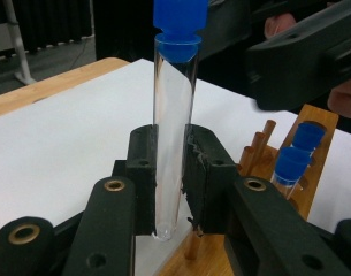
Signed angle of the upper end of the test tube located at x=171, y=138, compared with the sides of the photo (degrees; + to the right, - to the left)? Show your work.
Ends: upper x=178, y=34; lower x=163, y=241
Result: 4
